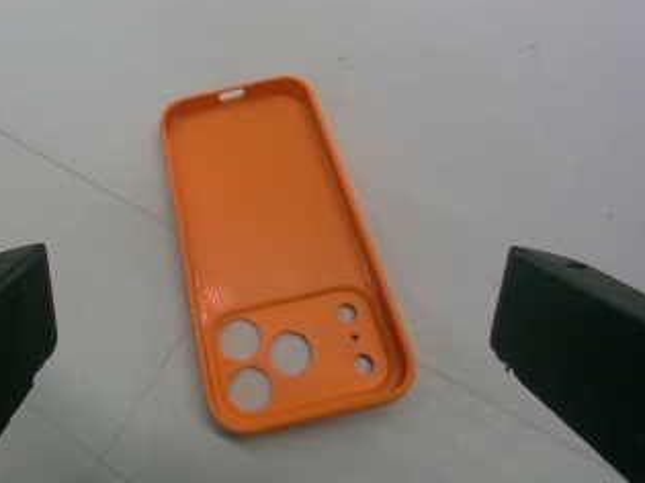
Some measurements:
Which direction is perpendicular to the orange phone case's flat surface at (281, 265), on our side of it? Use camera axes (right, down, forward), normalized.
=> (0.09, -0.39, -0.92)
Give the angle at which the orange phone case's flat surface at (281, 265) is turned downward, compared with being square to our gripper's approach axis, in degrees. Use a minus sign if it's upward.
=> -42
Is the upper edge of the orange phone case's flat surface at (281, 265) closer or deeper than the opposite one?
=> Deeper.
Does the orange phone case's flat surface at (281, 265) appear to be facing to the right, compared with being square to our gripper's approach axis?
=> No.
